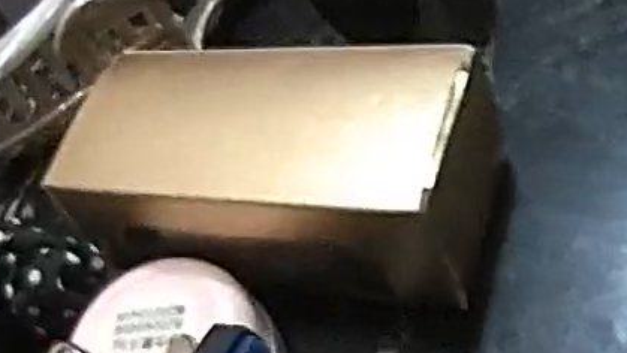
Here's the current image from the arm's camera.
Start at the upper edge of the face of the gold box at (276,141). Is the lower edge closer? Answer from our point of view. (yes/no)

Yes

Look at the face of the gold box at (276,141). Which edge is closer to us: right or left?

Right

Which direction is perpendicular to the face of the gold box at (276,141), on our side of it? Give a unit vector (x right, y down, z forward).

[-0.39, -0.59, -0.70]

